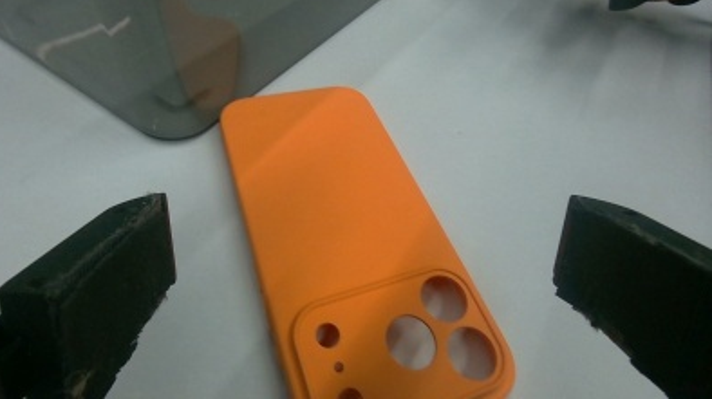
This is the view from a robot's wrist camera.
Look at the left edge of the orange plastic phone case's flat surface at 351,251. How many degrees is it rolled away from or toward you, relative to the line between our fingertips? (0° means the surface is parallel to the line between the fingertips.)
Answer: toward by 7°
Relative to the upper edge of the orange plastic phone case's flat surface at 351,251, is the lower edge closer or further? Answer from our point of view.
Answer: closer
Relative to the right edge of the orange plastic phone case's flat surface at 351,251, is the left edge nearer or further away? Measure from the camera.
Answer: nearer
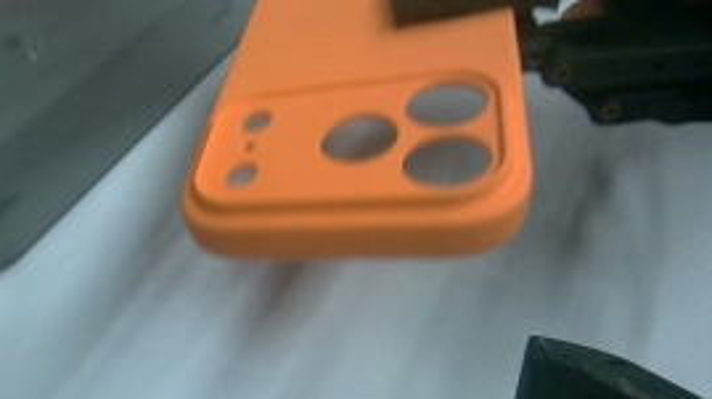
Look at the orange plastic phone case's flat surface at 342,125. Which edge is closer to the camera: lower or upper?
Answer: lower
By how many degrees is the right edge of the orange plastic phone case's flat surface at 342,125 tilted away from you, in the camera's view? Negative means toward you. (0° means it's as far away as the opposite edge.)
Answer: -4
